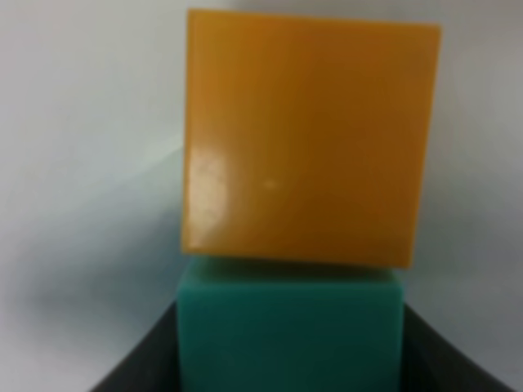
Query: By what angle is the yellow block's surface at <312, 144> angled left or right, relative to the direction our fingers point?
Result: 3° left
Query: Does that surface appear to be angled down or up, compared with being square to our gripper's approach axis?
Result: Up
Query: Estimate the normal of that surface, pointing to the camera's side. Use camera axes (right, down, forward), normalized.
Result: x=-0.04, y=0.16, z=-0.99
